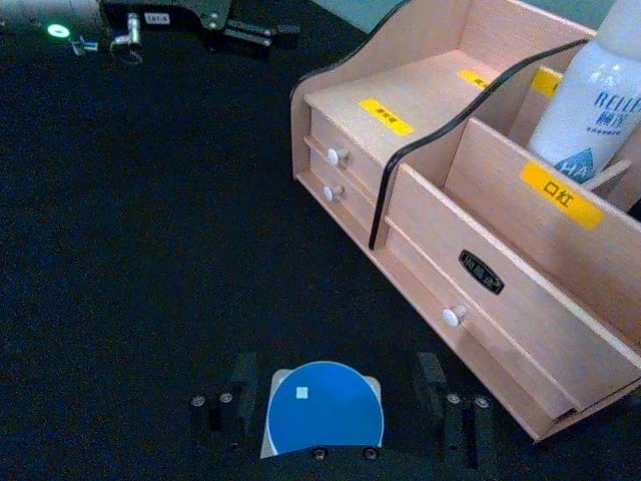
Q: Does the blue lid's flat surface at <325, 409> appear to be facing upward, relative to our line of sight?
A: Yep
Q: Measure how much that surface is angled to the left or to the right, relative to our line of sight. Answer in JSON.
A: {"direction": "right", "degrees": 2}
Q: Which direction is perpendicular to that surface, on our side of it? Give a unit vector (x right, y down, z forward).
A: [0.02, -0.64, -0.76]
